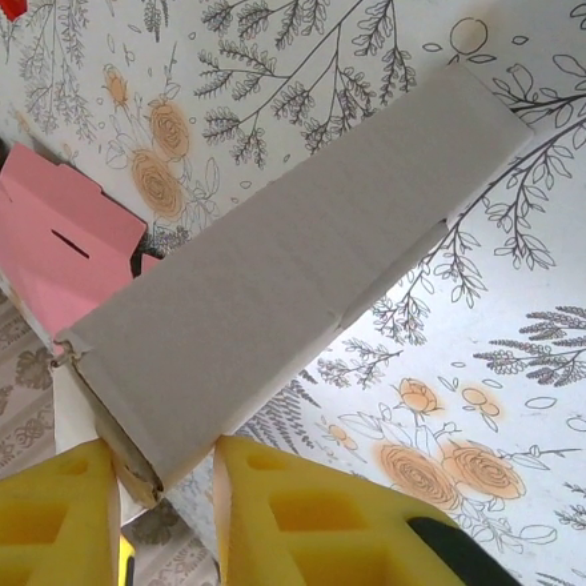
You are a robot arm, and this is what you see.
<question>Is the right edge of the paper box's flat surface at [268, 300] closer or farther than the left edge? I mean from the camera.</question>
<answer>farther</answer>
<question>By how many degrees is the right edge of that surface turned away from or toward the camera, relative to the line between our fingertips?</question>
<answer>12° away</answer>
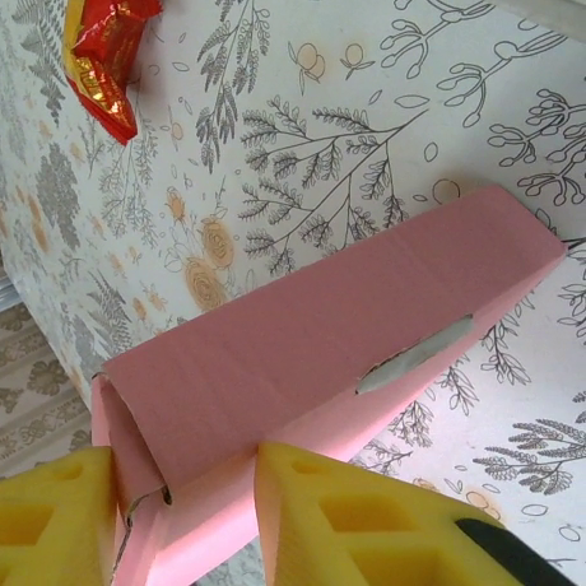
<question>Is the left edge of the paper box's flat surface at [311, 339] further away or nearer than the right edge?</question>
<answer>nearer</answer>
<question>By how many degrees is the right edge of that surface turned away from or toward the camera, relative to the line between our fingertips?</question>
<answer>9° away</answer>
